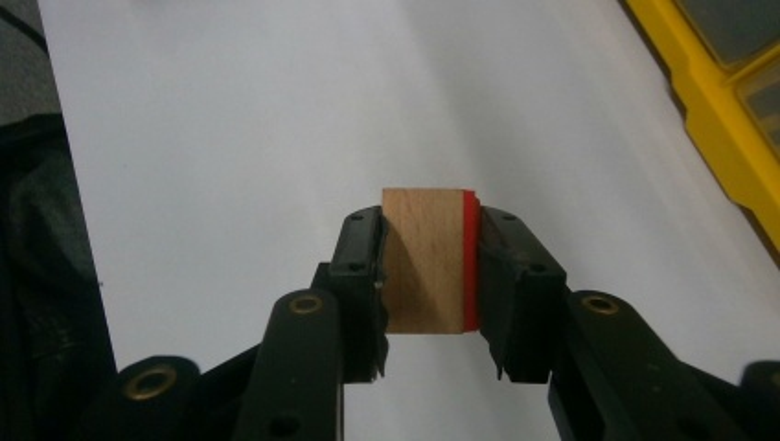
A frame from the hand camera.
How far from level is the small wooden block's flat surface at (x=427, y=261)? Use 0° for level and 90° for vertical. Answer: 14 degrees
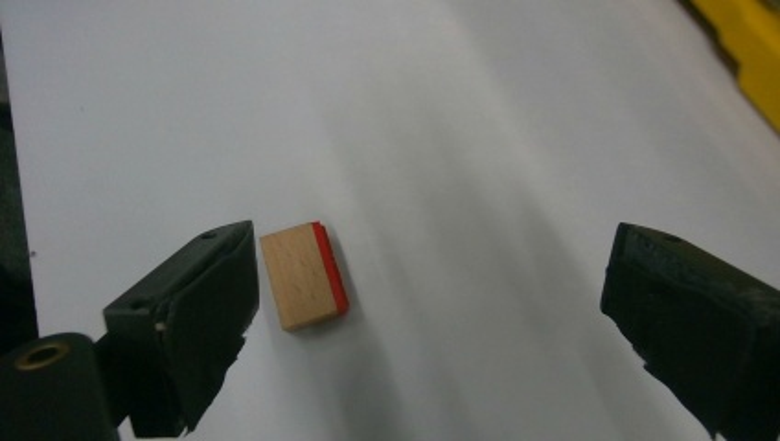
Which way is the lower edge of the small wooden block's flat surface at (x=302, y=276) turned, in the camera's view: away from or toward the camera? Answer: toward
